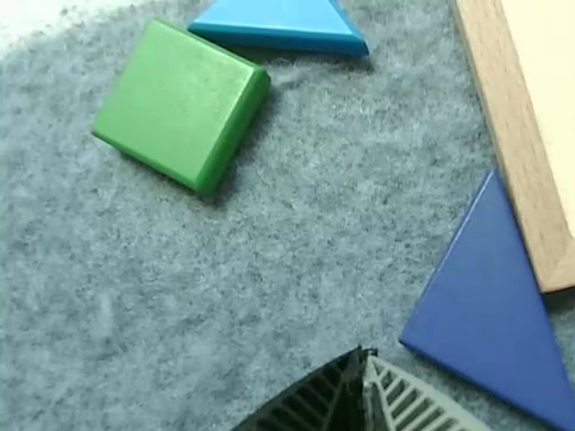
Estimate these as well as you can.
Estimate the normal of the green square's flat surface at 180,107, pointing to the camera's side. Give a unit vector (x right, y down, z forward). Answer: [-0.30, -0.17, -0.94]
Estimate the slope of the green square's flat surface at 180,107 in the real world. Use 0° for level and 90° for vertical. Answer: 2 deg
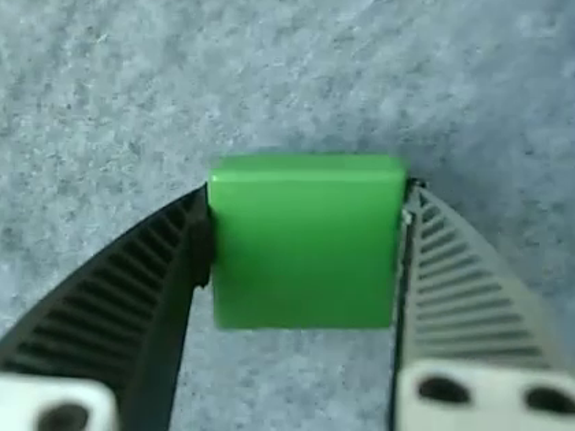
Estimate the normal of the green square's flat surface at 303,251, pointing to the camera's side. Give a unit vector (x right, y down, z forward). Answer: [0.03, 0.53, -0.85]
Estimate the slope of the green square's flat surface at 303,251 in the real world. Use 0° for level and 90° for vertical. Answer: 5 deg
